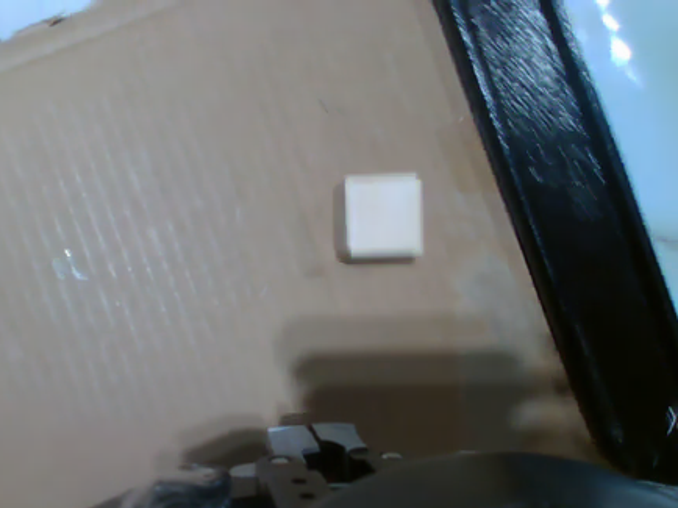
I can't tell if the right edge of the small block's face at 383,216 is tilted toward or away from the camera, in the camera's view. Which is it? away
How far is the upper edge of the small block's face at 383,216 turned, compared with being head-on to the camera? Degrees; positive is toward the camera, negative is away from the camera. -6
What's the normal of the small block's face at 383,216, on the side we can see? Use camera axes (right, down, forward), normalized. (0.20, -0.06, -0.98)
